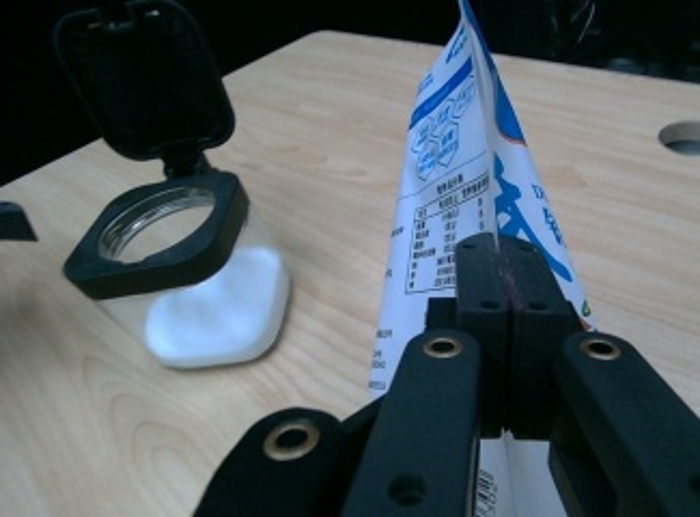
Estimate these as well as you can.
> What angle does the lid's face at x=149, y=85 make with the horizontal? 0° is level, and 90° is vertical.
84 deg
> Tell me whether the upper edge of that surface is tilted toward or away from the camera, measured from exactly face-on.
toward the camera
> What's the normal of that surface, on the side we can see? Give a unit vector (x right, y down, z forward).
x=-0.07, y=0.60, z=-0.80
